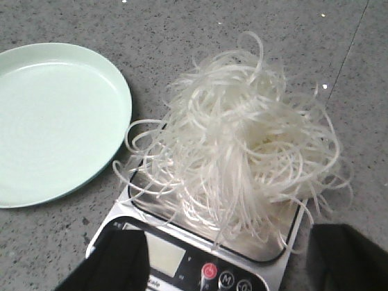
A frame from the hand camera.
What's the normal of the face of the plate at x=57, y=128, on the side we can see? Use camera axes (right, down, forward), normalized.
[-0.05, -0.50, -0.87]
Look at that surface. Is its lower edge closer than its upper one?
yes
